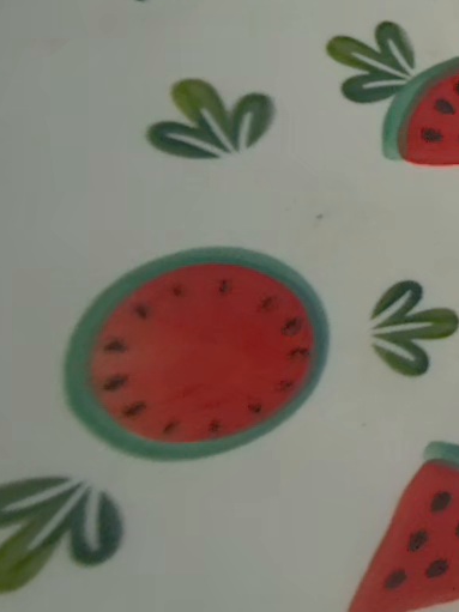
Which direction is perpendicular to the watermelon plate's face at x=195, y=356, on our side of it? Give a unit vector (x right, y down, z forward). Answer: (0.03, -0.24, -0.97)
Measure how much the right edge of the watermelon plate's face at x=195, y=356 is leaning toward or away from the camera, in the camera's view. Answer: 0 degrees
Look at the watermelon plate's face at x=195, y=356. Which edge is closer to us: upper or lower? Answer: the lower edge
